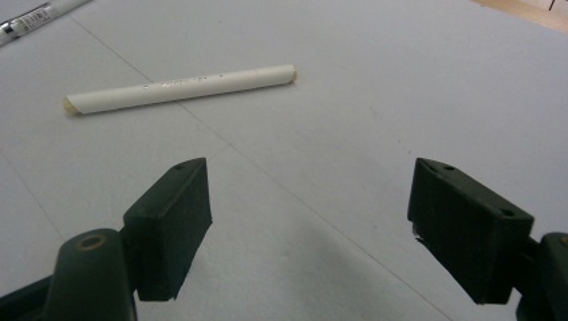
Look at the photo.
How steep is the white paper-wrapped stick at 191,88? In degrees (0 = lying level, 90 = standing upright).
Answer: 1 deg
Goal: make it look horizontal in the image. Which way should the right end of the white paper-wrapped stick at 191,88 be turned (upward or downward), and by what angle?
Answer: turn it downward by 8 deg
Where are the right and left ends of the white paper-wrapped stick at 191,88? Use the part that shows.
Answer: 297,73 and 65,107
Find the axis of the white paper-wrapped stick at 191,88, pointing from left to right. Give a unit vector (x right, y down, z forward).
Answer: [0.97, -0.19, 0.18]
